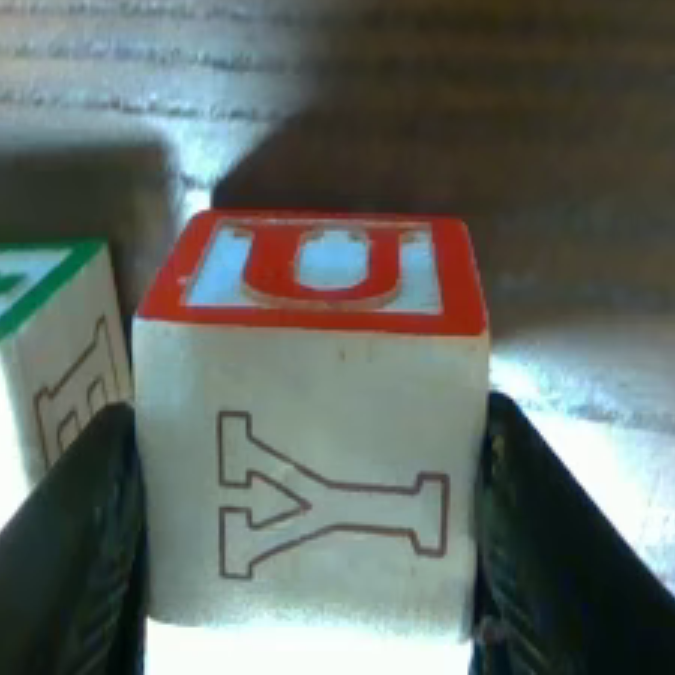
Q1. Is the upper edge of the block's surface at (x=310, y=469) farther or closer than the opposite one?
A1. Closer.

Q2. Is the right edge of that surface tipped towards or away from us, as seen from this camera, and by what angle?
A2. 5° towards.

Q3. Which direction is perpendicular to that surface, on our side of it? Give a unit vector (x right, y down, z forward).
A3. [-0.04, 0.36, -0.93]

